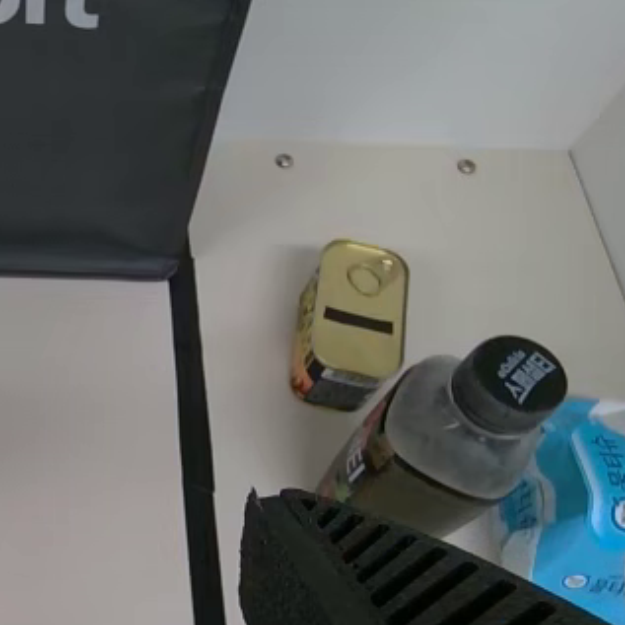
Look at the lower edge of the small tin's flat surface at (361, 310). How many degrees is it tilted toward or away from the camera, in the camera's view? toward the camera by 35°
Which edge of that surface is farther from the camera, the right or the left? the right edge
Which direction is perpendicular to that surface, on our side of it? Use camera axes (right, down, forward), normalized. x=0.32, y=-0.54, z=-0.78
